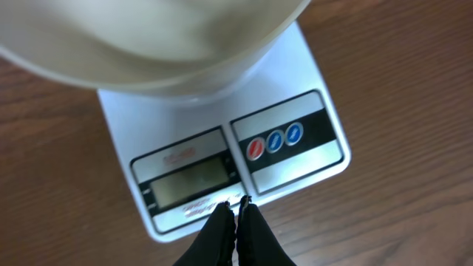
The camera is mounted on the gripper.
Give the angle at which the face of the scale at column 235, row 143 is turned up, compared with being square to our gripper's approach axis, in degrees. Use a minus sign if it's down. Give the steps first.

Normal (right, down, forward): [0.04, -0.03, -1.00]
Fingers: [0.01, -0.44, 0.90]
Result: 28

